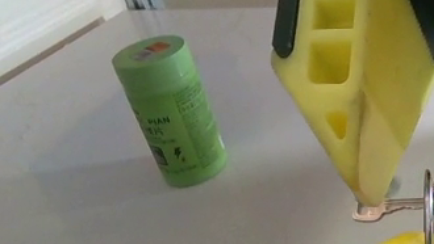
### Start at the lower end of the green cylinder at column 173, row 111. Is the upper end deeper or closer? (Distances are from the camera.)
Closer.

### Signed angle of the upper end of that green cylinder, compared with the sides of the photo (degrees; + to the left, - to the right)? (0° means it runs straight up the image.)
23

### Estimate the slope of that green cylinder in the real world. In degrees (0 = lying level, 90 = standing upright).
89°.

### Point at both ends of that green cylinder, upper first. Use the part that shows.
column 144, row 40 and column 203, row 181

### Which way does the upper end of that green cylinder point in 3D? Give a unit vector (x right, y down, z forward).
x=-0.30, y=-0.82, z=-0.49

